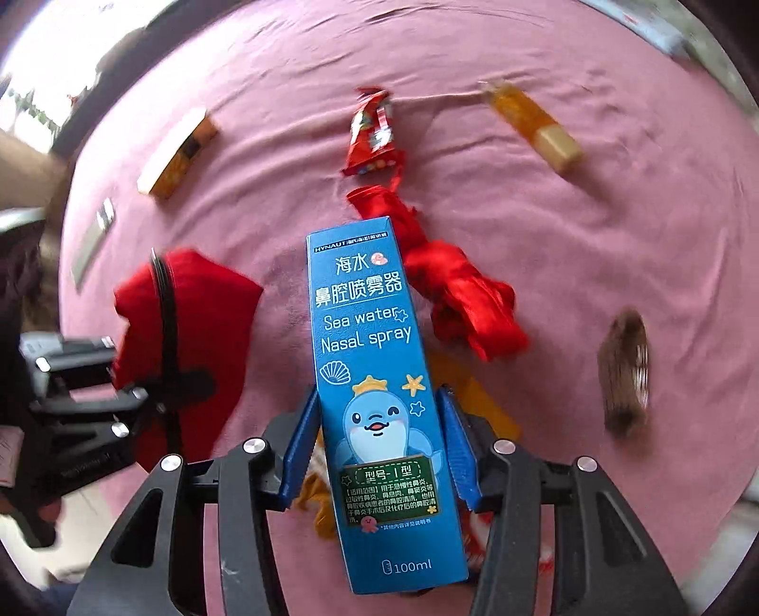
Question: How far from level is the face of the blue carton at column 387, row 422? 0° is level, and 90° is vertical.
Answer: 15 degrees

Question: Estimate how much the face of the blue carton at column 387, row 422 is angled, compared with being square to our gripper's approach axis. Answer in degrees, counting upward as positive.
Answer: 41

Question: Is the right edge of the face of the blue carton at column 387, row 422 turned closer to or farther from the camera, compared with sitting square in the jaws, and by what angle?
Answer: 8 degrees closer

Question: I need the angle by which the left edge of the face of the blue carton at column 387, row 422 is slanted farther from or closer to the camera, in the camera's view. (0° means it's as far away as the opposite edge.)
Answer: 6 degrees farther

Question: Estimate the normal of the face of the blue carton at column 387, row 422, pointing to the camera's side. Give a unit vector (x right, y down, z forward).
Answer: (-0.14, -0.47, -0.87)

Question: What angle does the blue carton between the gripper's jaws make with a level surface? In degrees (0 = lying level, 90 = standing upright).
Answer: 14 degrees

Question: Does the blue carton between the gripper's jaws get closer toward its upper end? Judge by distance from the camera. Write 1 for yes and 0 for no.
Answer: 0

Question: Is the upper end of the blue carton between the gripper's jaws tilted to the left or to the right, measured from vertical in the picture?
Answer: left

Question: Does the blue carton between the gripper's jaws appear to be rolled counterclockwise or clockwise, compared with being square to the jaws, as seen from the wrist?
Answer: CCW

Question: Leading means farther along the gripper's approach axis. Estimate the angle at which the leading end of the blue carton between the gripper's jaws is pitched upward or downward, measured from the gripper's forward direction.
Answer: 48 degrees up

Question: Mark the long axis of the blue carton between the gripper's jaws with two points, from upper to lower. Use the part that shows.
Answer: column 352, row 221 and column 407, row 592

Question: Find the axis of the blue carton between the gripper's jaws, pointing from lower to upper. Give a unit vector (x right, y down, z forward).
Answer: (-0.14, -0.86, 0.49)

